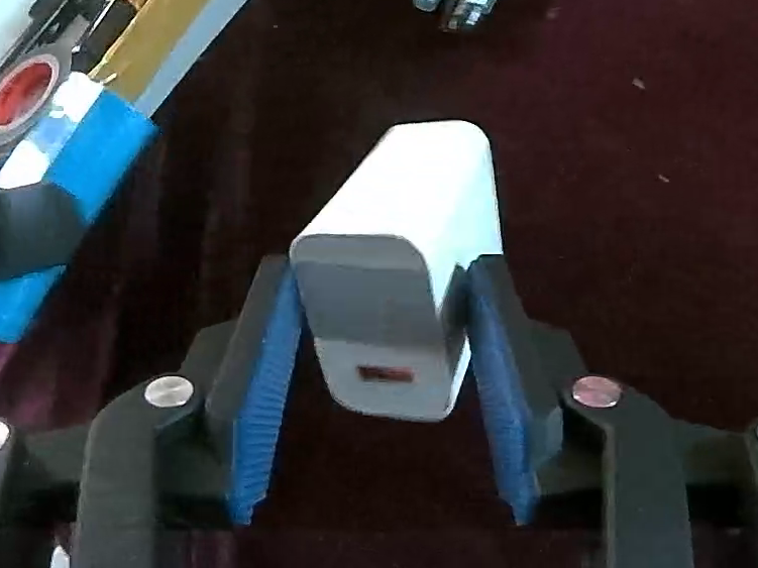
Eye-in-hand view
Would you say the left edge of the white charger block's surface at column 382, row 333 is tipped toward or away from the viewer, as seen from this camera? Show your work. Normal (right, down, forward): x=-0.24, y=0.63, z=-0.74
Result: away from the viewer
